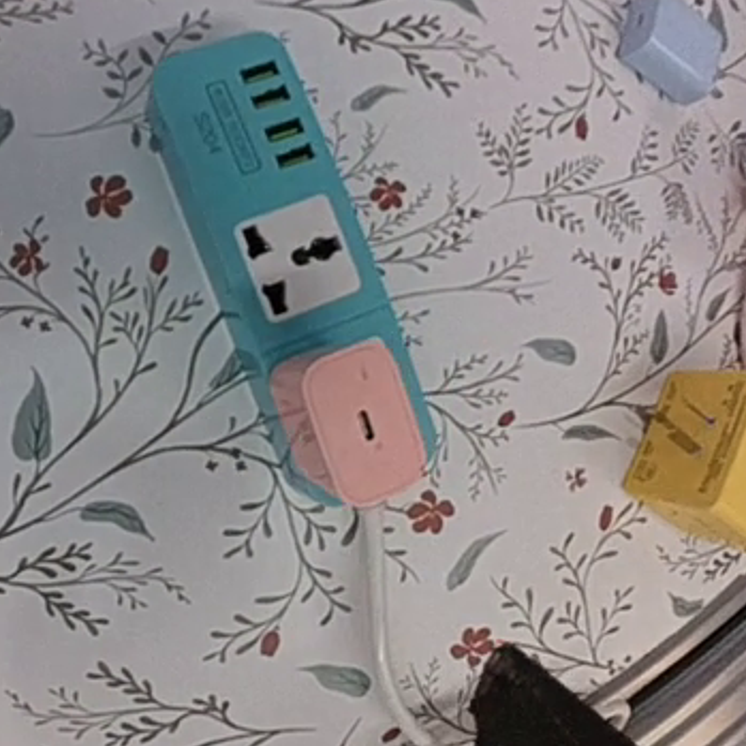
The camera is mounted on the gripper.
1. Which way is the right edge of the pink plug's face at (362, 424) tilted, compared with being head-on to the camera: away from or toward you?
away from me
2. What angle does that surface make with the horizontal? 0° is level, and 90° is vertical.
1°
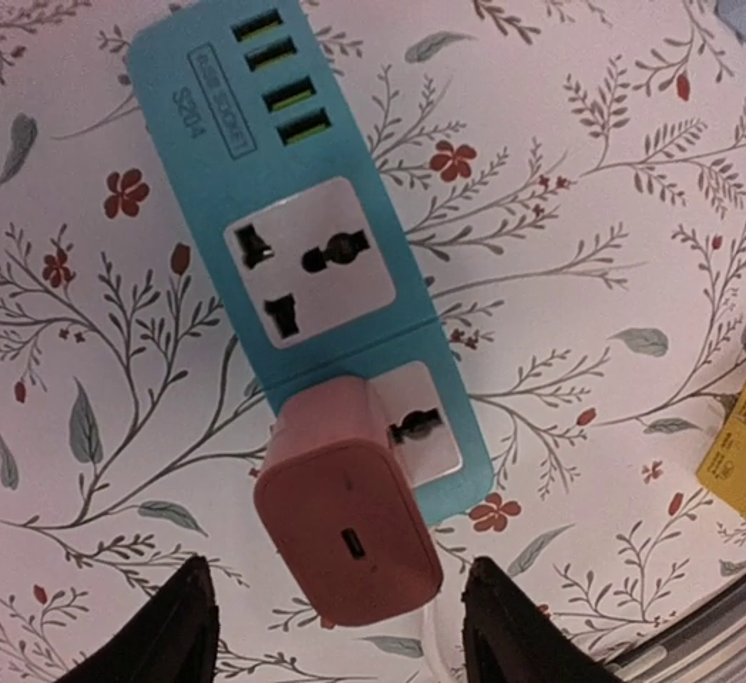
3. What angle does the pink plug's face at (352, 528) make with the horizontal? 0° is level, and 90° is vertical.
1°
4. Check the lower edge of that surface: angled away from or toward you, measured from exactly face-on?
away from me
